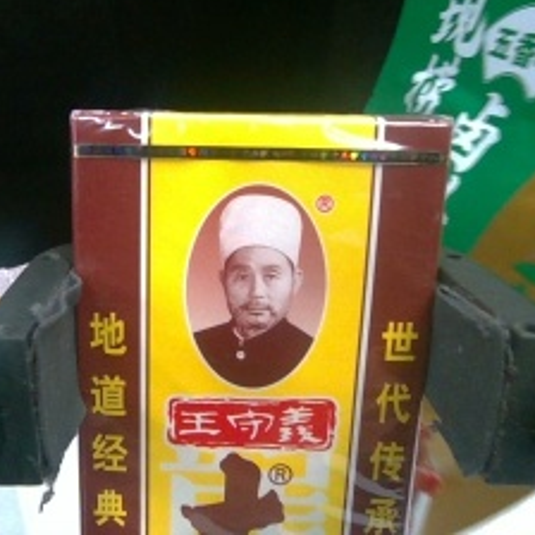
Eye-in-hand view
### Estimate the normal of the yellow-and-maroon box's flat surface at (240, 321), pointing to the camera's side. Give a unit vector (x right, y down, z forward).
(0.10, 0.23, -0.97)

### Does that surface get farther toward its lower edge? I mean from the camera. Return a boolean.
true

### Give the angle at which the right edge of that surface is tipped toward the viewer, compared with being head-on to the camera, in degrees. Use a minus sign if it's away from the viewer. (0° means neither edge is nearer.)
-3

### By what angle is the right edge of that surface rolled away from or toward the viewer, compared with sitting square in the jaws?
2° toward the viewer

